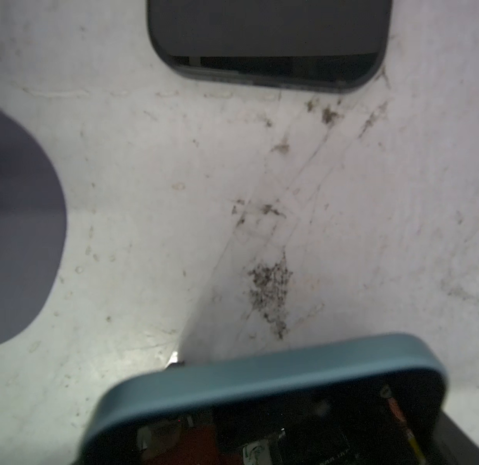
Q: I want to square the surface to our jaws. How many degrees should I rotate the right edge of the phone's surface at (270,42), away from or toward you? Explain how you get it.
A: Normal (right, down, forward): (-0.12, 0.23, -0.96)
Line between the fingertips: (0.99, 0.00, -0.14)
Result: turn it toward me by 1 deg
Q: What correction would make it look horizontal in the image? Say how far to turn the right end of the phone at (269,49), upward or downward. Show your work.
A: Ends: right (384,55); left (150,42)
Result: turn it upward by 3 deg
